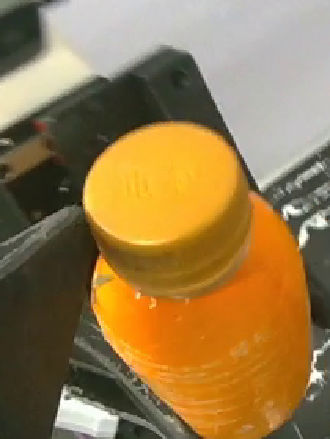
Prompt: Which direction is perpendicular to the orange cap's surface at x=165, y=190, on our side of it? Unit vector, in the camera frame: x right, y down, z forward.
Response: x=-0.18, y=-0.57, z=-0.80

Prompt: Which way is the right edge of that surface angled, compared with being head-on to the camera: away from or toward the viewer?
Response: Toward.

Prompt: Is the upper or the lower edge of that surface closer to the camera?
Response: Lower.

